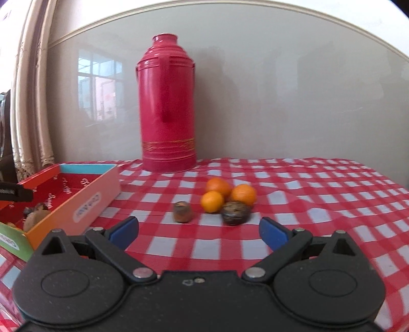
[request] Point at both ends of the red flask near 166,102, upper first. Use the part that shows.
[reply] 165,33 and 170,172
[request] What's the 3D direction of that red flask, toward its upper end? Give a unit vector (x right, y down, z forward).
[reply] [-0.02, -0.95, -0.31]
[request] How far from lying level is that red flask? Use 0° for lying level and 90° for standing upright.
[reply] 90 degrees
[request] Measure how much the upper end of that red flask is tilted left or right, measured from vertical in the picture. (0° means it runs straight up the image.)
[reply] left by 2 degrees
